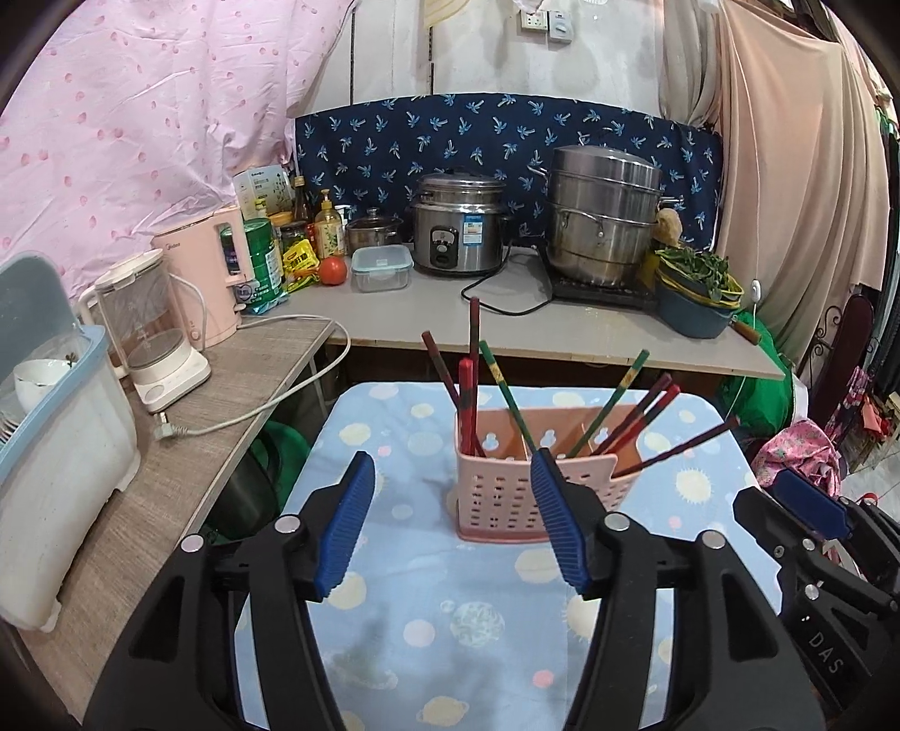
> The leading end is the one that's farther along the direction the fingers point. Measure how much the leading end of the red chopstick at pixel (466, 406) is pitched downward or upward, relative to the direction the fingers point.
66 degrees downward
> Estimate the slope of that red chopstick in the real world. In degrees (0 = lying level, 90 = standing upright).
85 degrees
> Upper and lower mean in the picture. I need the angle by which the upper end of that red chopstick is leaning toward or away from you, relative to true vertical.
5 degrees toward me
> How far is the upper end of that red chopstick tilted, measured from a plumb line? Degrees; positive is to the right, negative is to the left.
-1
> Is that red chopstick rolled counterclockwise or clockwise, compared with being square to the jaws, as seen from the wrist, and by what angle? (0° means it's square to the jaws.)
3 degrees counterclockwise
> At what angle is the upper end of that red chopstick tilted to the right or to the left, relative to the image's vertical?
1 degree to the left
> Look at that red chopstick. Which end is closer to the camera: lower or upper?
the upper end
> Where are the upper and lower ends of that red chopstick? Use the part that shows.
(465, 357) and (466, 454)
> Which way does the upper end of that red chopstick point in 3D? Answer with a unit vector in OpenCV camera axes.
[-0.04, -0.77, -0.63]
